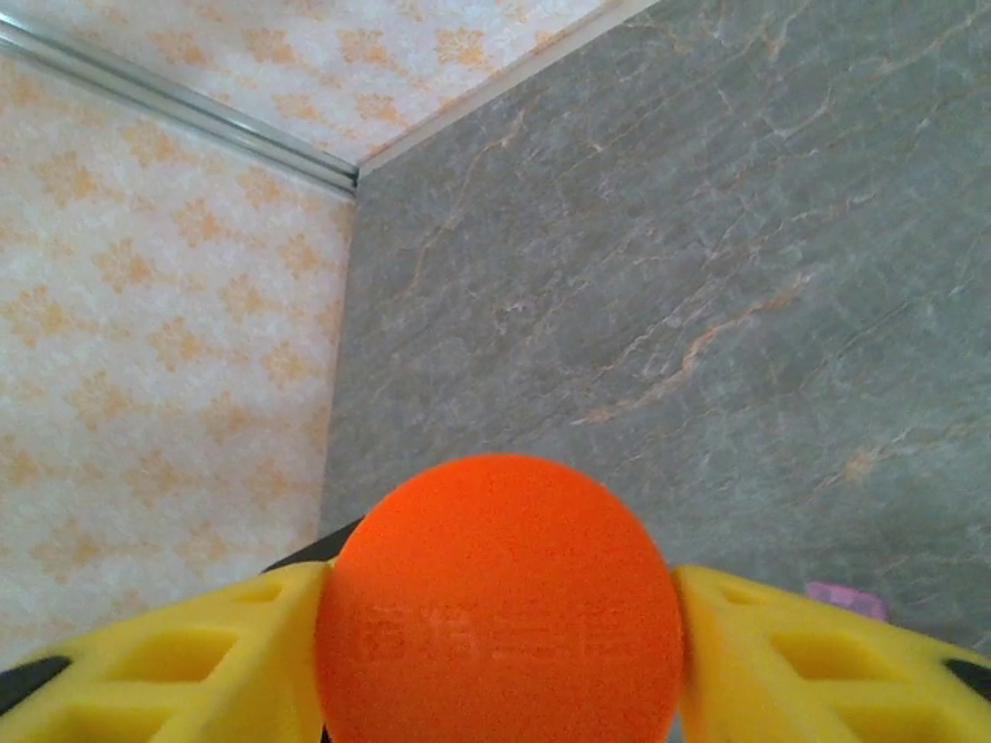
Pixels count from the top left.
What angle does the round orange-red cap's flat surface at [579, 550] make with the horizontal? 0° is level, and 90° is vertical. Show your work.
Normal (right, down, forward): x=-0.10, y=-0.33, z=-0.94
Up: x=-0.72, y=-0.18, z=-0.67
Result: 40°.
